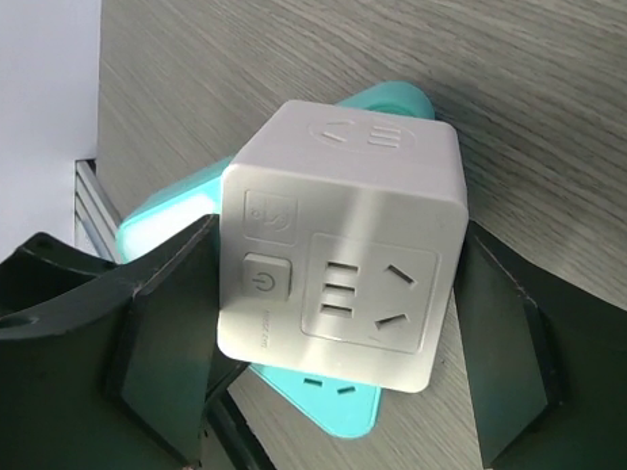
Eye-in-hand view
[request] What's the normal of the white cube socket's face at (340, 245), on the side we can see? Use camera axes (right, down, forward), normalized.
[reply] x=-0.18, y=0.42, z=-0.89
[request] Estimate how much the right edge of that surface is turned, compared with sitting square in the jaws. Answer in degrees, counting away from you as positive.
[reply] -7
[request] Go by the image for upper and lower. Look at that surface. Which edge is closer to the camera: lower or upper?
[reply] The upper edge.
